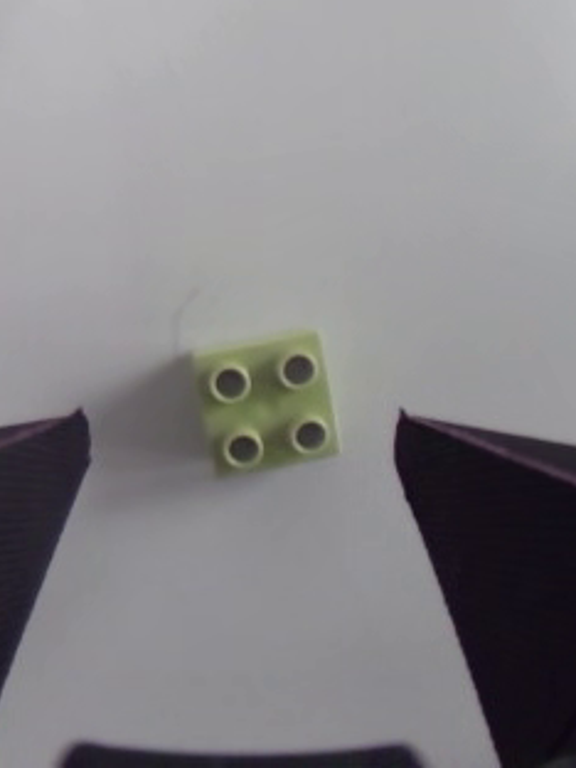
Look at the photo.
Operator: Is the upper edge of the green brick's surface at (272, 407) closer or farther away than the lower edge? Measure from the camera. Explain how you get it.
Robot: Normal (right, down, forward): [0.11, 0.16, -0.98]
Result: closer
